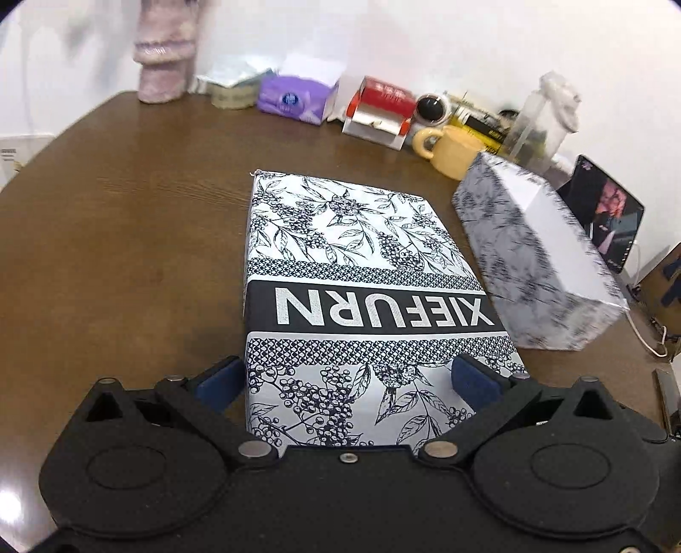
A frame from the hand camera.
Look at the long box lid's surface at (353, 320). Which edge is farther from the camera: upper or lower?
Upper
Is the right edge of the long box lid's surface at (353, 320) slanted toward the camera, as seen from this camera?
Nope
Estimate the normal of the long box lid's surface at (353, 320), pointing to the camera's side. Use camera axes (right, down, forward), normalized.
[0.24, -0.67, -0.70]
